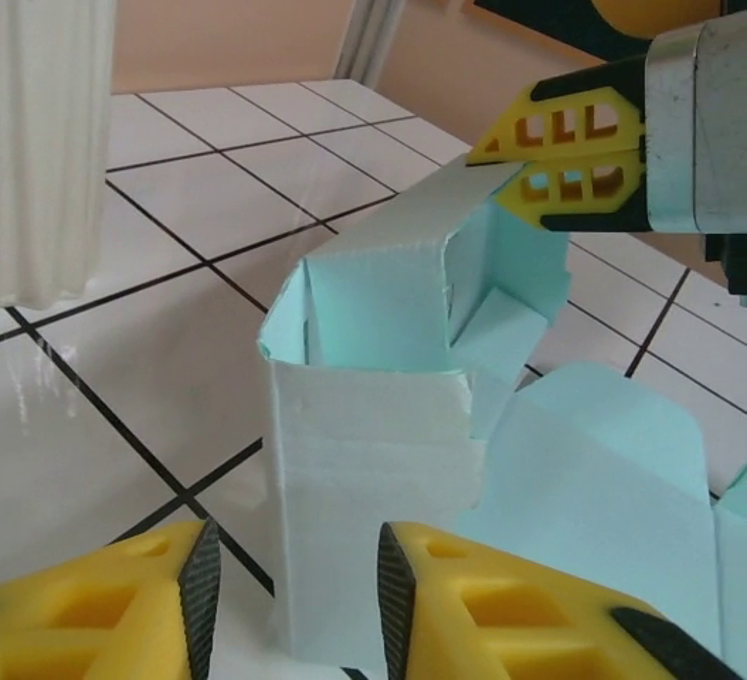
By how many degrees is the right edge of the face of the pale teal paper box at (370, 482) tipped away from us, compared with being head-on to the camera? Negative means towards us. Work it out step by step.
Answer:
Normal (right, down, forward): x=-0.08, y=0.48, z=-0.87
Result: -8
